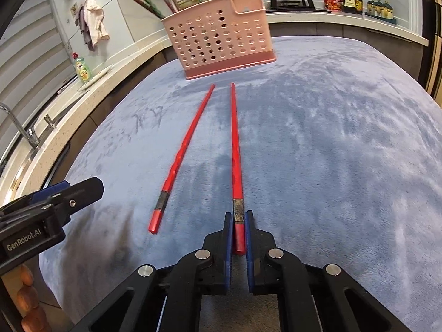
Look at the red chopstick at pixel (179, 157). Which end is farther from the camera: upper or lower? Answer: The upper end
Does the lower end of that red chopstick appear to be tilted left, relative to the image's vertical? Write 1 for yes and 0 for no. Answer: 1
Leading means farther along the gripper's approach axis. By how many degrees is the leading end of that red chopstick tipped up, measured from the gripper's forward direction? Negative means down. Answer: 39
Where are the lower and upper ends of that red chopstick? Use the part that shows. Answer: (152, 233) and (214, 84)
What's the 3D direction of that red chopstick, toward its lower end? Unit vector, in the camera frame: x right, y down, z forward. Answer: [-0.19, 0.78, -0.60]
